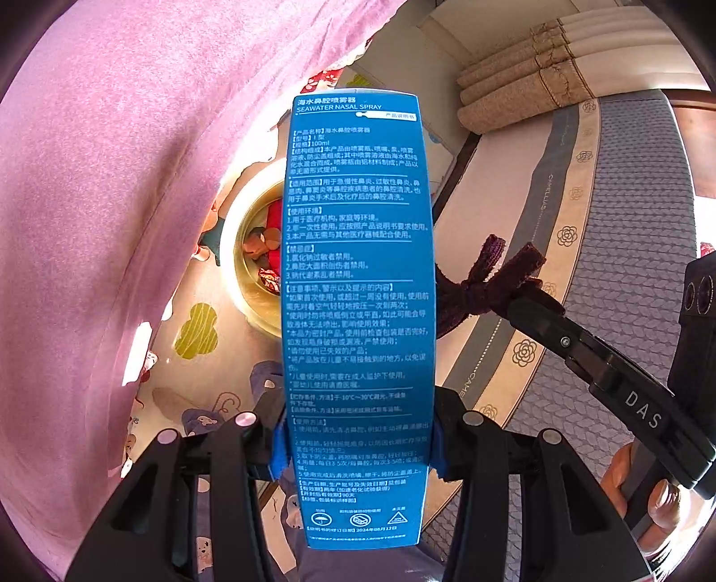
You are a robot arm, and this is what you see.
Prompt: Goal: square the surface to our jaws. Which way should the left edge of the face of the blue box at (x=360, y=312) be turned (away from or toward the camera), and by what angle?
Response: turn it 3° away from the camera

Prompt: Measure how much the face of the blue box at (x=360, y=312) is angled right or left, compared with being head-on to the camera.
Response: 4° right

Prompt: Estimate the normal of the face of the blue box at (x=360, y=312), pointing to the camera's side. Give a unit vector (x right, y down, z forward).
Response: (0.06, -0.04, -1.00)

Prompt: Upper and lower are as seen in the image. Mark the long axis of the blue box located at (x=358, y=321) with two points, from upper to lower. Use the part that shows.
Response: (x=356, y=89) and (x=361, y=551)

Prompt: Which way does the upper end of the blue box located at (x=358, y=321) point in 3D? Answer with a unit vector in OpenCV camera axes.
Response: (-0.01, -1.00, 0.04)

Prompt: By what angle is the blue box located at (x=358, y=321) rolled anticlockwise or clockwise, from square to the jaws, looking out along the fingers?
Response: 1° anticlockwise

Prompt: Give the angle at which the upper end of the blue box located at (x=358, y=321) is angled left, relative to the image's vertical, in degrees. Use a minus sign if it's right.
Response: 1

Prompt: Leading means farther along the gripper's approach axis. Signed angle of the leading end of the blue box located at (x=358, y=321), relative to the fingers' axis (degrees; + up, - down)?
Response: 74

